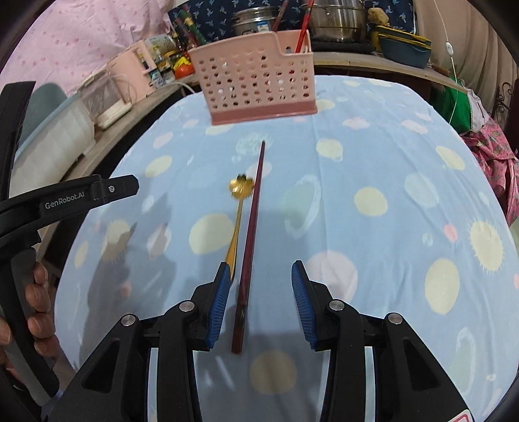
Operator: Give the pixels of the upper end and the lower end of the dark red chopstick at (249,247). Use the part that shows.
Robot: (263,141) and (236,354)
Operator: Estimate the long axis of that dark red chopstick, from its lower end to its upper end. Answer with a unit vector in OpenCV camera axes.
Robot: [0.09, -0.79, 0.60]
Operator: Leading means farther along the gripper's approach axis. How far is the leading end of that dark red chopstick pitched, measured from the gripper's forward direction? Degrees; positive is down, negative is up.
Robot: -40
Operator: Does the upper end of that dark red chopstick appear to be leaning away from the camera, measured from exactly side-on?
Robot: Yes.
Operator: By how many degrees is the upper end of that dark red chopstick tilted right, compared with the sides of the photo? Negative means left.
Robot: 7
